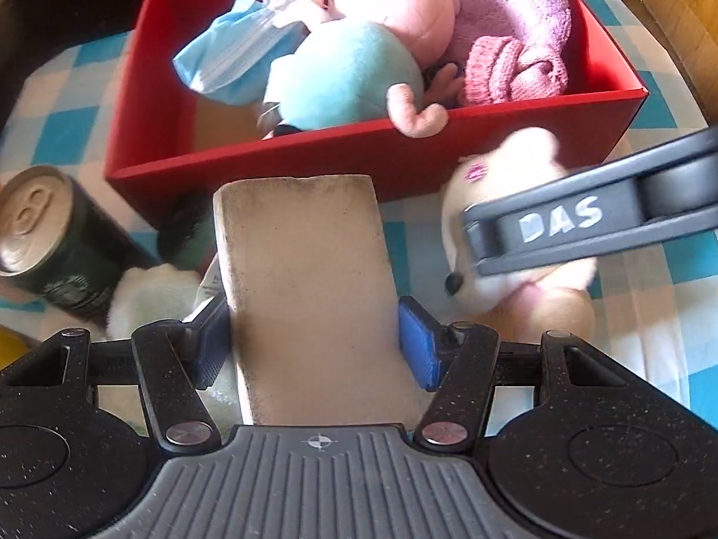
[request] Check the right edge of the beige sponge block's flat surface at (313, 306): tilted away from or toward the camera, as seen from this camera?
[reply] Away from the camera
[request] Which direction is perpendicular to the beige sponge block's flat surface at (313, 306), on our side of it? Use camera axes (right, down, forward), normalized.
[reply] x=0.29, y=-0.22, z=-0.93
